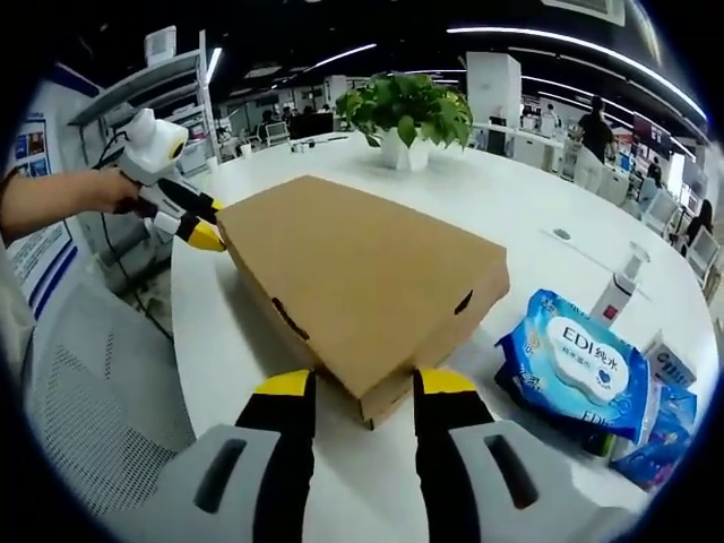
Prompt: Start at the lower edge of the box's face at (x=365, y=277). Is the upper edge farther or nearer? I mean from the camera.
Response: farther

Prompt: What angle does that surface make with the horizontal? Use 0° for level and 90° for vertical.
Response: 2 deg

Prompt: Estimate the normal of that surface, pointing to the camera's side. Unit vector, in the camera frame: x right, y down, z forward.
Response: x=-0.09, y=-0.75, z=-0.65

